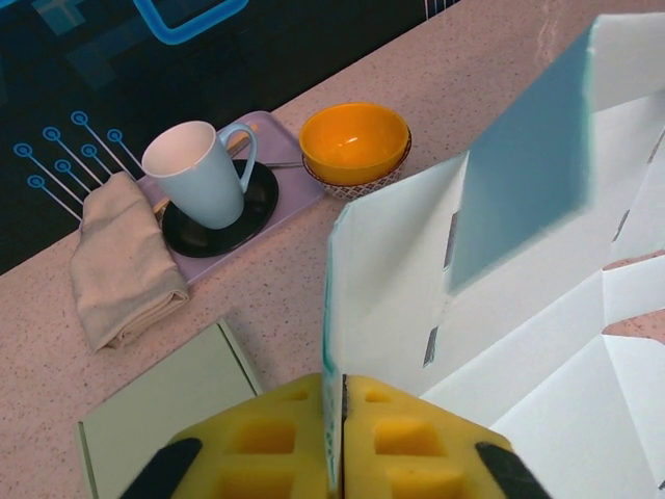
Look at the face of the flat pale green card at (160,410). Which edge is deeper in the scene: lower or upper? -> the upper edge
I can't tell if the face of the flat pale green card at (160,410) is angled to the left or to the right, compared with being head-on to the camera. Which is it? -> left
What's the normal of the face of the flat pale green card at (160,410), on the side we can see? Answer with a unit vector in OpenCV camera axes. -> (-0.24, -0.56, -0.80)
